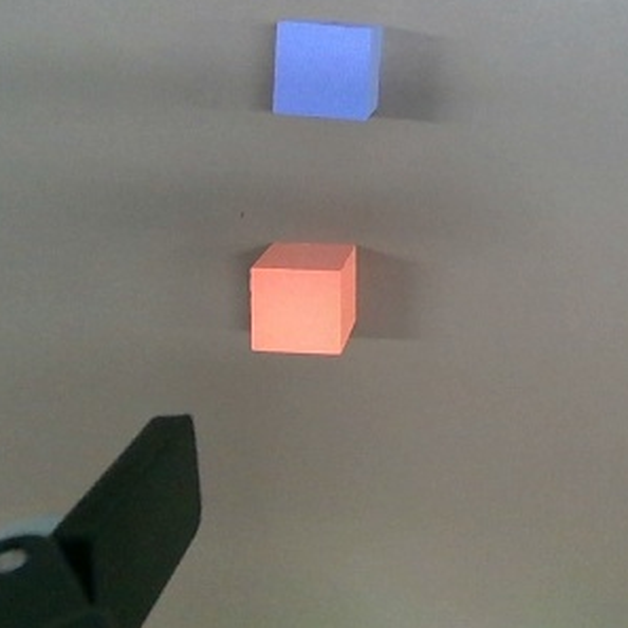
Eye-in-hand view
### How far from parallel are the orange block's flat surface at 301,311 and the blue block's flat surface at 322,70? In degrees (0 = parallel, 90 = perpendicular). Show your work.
Normal (right, down, forward): x=-0.20, y=0.37, z=-0.91
Other normal: x=-0.21, y=0.43, z=-0.88
Result: 4°

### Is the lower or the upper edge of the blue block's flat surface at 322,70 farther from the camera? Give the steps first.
Normal (right, down, forward): x=-0.21, y=0.43, z=-0.88
Result: lower

